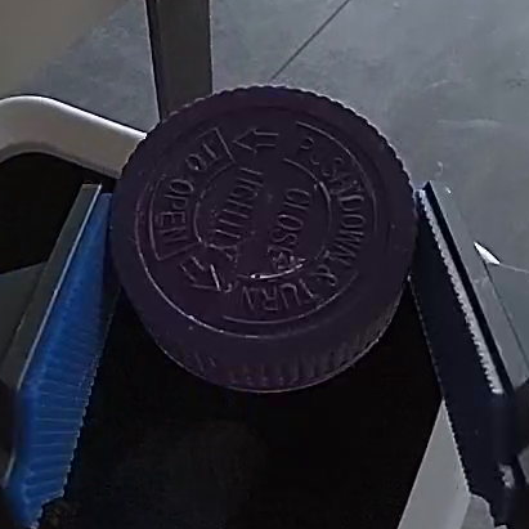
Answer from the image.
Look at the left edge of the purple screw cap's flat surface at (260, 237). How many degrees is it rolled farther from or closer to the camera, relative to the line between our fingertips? 3 degrees farther from the camera
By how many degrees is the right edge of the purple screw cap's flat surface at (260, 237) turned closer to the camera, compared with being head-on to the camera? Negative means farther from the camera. 3
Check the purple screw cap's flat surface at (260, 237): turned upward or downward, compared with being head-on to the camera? upward
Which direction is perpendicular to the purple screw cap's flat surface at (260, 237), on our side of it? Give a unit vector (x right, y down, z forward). x=-0.05, y=-0.26, z=-0.96
